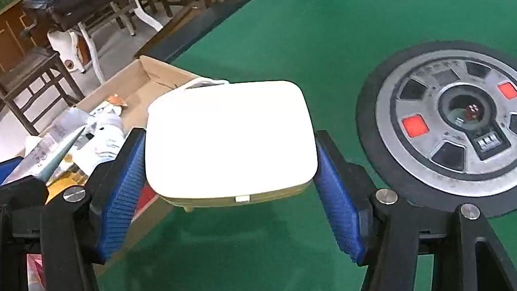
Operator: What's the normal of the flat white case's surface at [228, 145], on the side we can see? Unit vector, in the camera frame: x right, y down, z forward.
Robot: [0.01, -0.34, -0.94]
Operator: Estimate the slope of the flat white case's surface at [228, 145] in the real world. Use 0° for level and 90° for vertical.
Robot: 23°
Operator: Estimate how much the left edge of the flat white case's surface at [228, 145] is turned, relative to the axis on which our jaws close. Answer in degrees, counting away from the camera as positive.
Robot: 5
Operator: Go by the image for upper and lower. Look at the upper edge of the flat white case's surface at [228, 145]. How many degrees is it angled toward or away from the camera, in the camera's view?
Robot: 20° away from the camera
